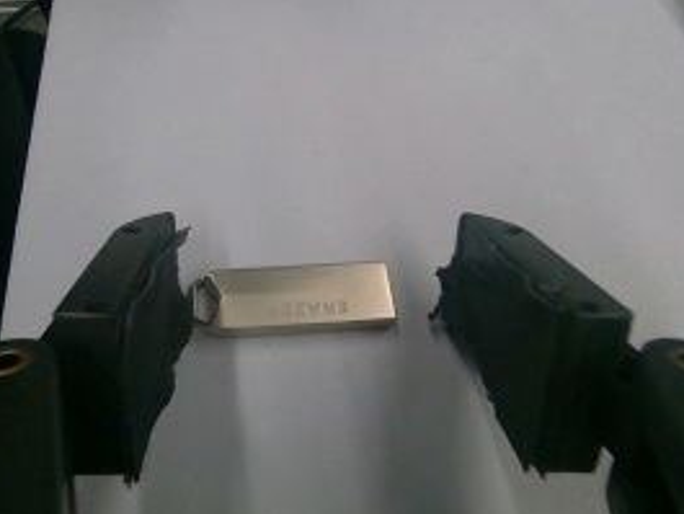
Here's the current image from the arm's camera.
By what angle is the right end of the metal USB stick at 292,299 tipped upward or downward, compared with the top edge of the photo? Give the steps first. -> Ends: right 394,295; left 192,302
Result: 2° up
